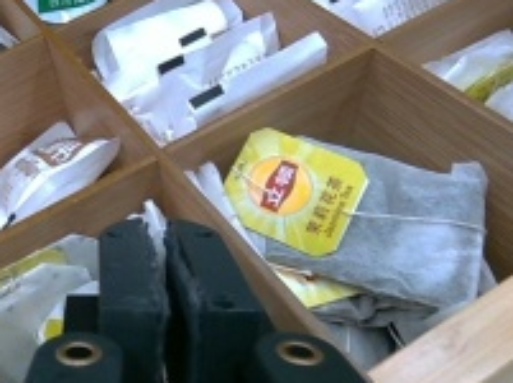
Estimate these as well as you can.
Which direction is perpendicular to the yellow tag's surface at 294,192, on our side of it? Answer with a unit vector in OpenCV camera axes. [0.07, -0.38, -0.92]
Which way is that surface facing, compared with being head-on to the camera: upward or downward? Up.
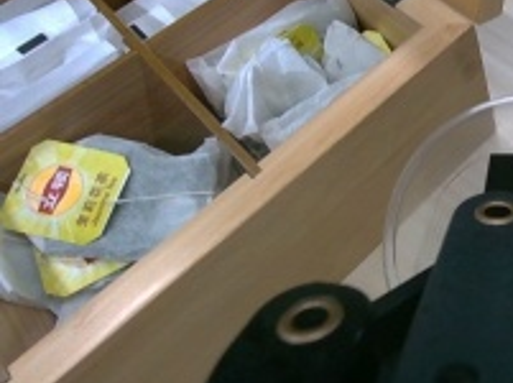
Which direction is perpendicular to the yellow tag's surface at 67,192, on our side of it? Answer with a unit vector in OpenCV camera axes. [-0.38, -0.12, -0.92]
